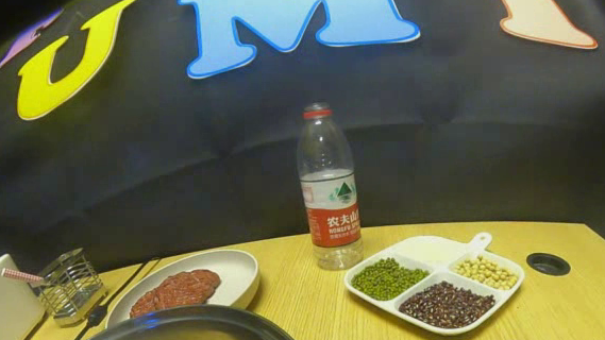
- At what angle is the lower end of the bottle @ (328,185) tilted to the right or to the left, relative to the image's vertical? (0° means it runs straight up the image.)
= 8° to the right
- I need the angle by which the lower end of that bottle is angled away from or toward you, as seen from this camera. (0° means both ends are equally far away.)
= 4° away from me
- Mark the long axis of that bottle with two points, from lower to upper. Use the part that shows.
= (340,269) and (316,103)
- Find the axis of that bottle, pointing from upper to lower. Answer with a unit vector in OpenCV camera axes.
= (0.15, 0.99, 0.01)
